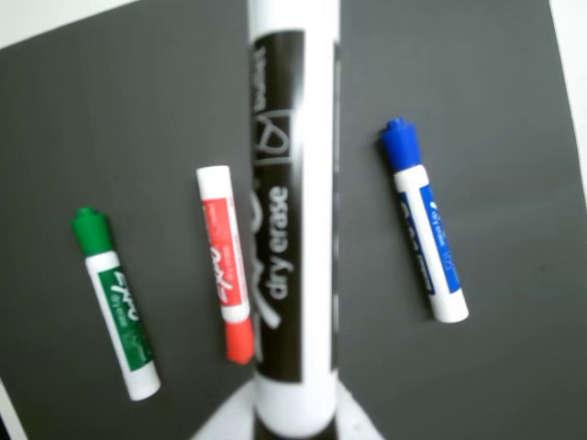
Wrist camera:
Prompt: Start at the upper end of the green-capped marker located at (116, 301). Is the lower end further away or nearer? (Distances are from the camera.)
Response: Further away

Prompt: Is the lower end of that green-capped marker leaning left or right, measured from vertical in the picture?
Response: Right

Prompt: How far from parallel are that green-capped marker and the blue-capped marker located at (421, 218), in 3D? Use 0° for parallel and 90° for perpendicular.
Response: 2°

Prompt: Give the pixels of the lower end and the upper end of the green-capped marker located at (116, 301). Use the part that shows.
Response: (149, 396) and (83, 207)

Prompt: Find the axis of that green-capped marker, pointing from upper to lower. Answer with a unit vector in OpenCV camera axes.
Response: (0.27, 0.96, 0.08)

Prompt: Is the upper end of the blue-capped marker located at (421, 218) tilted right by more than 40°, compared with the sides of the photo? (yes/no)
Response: No

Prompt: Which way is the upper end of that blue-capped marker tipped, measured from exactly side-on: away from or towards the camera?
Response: Towards

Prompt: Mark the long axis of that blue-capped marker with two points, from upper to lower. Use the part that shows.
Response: (394, 119) and (451, 323)

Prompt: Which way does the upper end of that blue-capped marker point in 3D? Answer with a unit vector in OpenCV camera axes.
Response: (-0.30, -0.95, -0.08)

